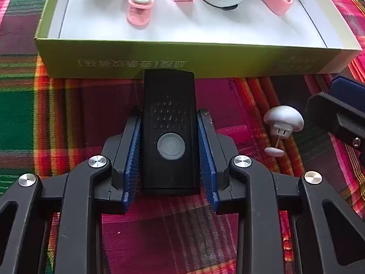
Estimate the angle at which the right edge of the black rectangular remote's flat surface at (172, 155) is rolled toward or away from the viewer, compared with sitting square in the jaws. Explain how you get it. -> Normal (right, down, forward): [0.16, -0.18, -0.97]
Line between the fingertips: [1.00, -0.01, 0.07]
Result: Away by 5°
